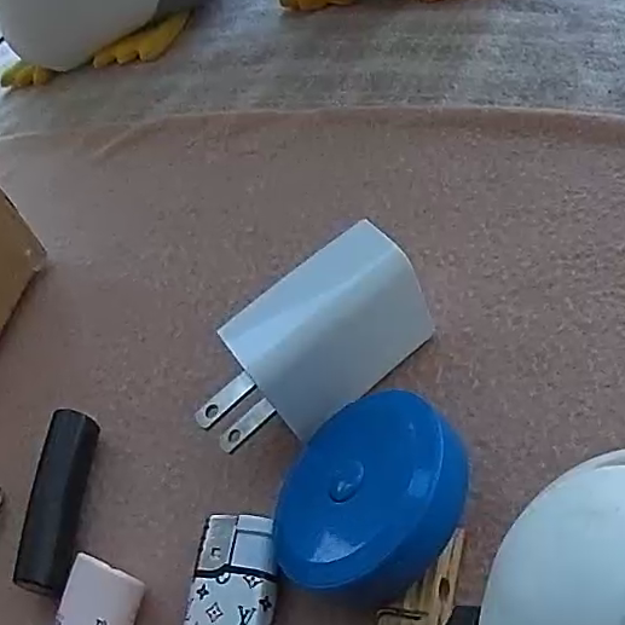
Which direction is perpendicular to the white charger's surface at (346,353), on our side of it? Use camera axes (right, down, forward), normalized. (0.51, 0.48, -0.71)
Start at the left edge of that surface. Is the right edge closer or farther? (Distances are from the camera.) farther
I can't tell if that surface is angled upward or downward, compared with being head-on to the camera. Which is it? downward
